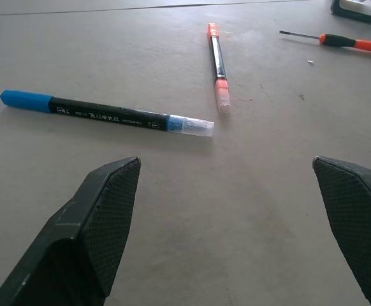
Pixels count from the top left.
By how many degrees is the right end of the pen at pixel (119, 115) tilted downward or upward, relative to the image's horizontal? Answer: Down by 9 degrees
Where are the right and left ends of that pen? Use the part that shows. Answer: (213, 130) and (0, 96)
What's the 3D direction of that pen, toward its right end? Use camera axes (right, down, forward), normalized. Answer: (0.99, 0.16, -0.04)
